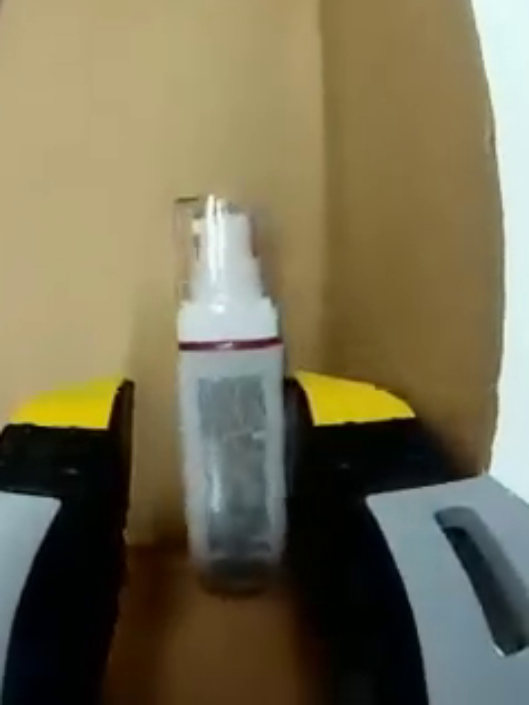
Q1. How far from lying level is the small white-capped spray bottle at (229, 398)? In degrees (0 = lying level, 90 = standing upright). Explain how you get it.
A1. Ends: upper (213, 196); lower (245, 594)
Axis, lower to upper (right, down, forward): [-0.10, -0.99, 0.08]
Up: [0.22, 0.15, -0.96]
Result: 14 degrees

